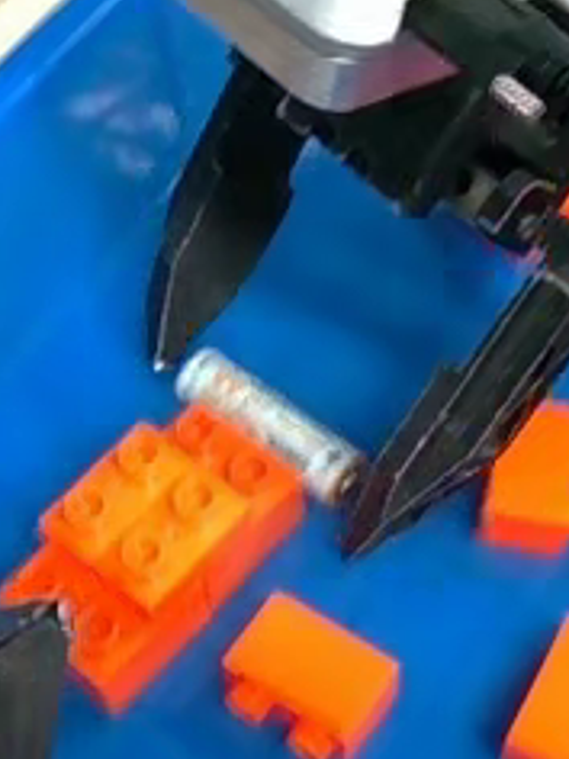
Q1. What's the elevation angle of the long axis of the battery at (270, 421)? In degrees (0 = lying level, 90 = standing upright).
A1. 2 degrees

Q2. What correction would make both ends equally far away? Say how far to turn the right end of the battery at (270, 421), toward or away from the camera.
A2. turn it away from the camera by 22 degrees

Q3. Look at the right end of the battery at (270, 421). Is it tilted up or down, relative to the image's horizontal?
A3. down

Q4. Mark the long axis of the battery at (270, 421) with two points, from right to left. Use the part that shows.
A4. (352, 481) and (185, 361)

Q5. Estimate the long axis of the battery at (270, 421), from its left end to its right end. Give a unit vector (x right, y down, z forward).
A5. [0.76, 0.53, -0.39]

